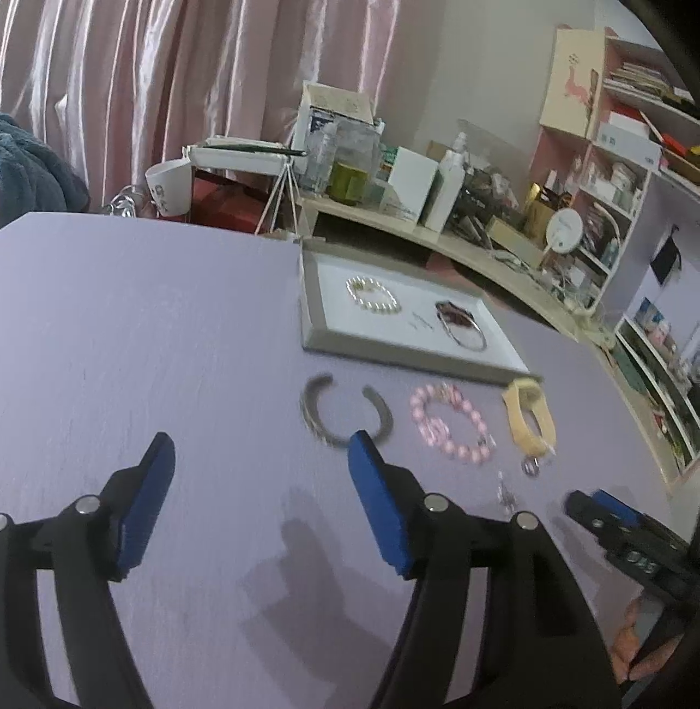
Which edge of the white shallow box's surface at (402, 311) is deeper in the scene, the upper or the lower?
upper
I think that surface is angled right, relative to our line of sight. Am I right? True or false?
true
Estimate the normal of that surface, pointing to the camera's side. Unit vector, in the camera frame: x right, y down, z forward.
x=0.34, y=-0.72, z=-0.61
